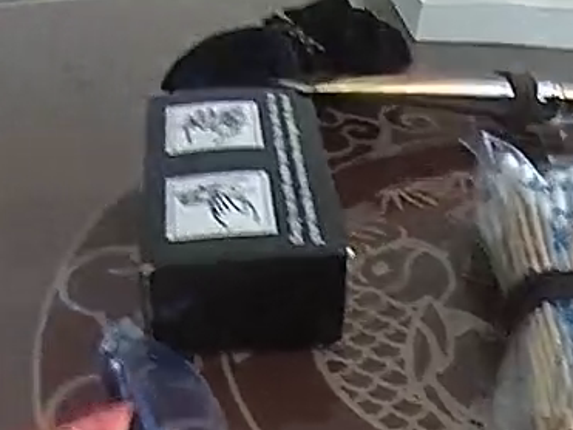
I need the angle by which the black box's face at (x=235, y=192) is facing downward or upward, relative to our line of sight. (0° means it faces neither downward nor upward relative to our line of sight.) Up by 56 degrees.
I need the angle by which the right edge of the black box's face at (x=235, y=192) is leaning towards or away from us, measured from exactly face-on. Away by 1 degree.
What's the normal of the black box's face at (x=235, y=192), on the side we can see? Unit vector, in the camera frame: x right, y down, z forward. x=0.04, y=-0.82, z=-0.57
